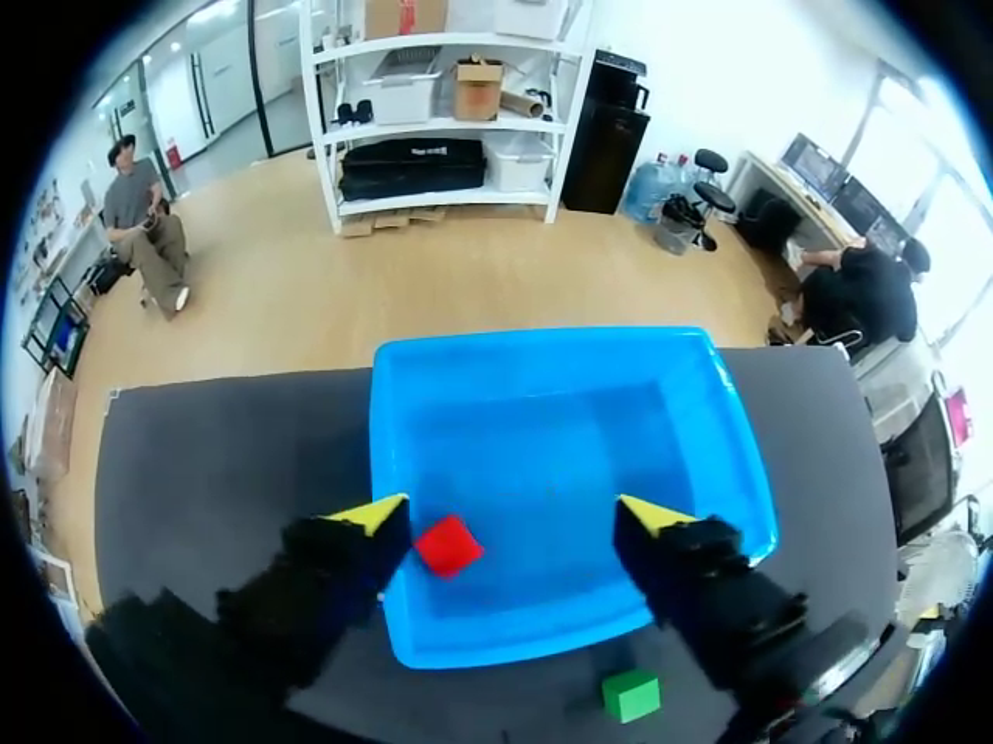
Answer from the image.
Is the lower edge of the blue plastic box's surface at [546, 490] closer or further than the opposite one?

closer

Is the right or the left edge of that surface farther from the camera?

right

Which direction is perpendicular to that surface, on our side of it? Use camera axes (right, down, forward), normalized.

(0.10, -0.49, -0.87)

